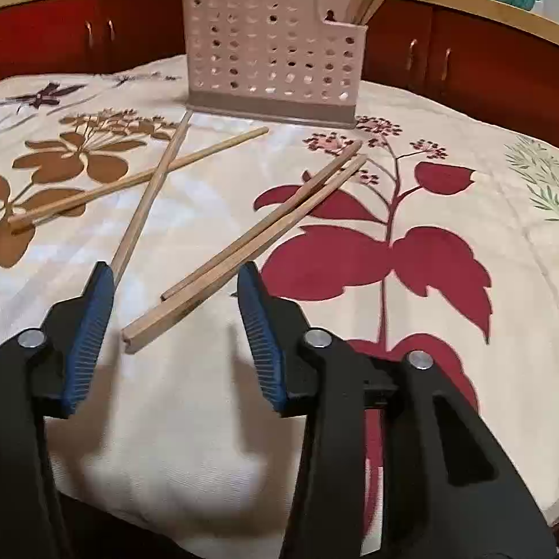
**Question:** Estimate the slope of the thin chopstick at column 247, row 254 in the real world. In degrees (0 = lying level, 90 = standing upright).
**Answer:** 0°

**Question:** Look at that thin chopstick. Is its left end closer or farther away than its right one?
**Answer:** Closer

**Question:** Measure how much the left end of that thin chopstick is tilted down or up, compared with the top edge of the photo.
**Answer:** 38° down

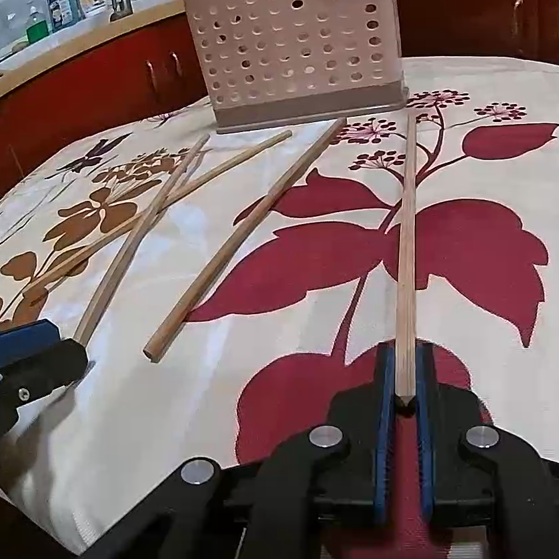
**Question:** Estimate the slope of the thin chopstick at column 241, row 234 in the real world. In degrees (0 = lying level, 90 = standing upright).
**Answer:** 0°

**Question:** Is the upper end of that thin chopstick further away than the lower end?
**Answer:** Yes

